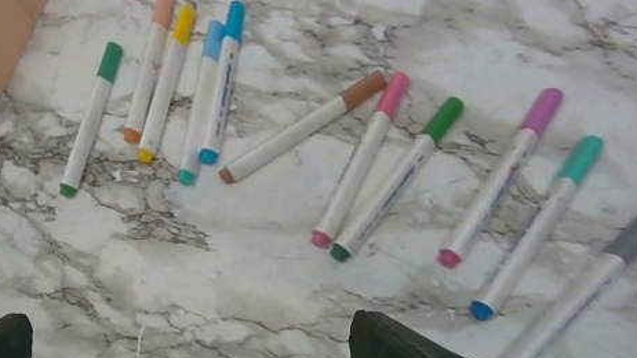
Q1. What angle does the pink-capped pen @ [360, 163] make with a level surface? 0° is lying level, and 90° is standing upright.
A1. 1 deg.

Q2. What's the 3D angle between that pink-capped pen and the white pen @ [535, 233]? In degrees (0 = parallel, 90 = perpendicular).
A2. 8 deg.

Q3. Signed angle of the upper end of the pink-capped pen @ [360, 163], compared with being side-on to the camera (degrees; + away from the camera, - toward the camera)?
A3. 22

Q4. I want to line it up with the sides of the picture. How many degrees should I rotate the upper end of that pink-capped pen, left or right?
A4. Turn it left by 26 deg.

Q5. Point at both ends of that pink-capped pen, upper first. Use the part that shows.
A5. [404, 73] and [319, 247]

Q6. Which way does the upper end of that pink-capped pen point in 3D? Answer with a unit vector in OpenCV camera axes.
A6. x=0.42, y=-0.86, z=0.31

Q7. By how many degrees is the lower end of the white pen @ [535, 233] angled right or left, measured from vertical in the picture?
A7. Left by 33 deg.

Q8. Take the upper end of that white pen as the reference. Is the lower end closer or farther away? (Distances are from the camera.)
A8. Closer.

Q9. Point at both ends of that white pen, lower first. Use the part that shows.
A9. [479, 320] and [597, 136]

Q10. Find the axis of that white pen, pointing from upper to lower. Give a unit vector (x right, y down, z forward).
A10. x=-0.54, y=0.80, z=-0.28

